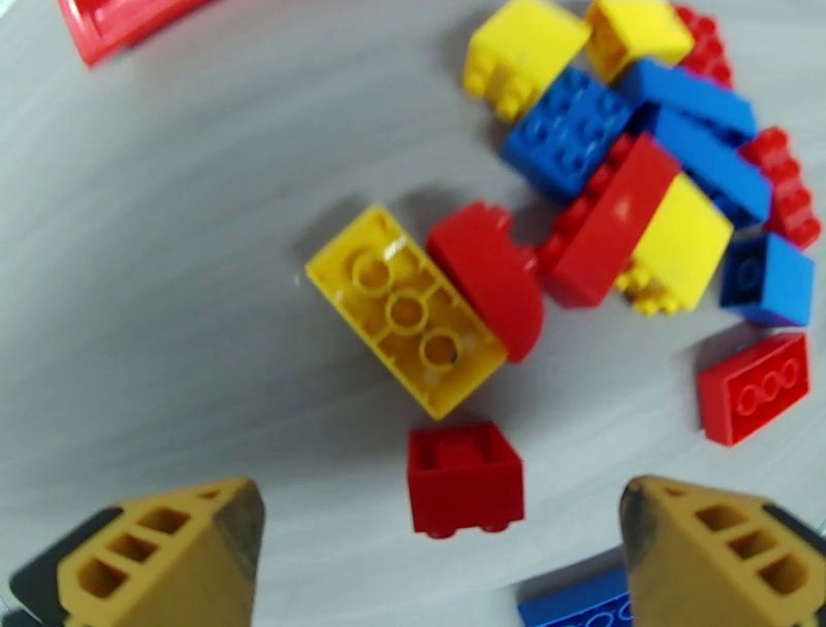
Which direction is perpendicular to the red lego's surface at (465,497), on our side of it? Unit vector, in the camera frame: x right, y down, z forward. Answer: [0.00, 0.00, -1.00]
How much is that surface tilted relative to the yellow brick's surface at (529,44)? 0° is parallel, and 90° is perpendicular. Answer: 1°
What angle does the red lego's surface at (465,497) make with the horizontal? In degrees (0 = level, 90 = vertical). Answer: 1°
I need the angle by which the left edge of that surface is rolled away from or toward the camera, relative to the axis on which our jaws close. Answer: 2° toward
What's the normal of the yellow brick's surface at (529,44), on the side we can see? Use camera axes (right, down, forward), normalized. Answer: [0.00, -0.02, -1.00]
